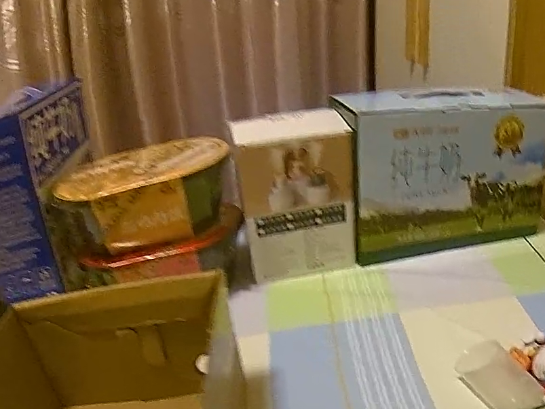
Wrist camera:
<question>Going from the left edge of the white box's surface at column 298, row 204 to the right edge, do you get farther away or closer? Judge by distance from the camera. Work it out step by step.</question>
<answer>Normal (right, down, forward): x=0.14, y=0.36, z=-0.92
Result: farther away</answer>
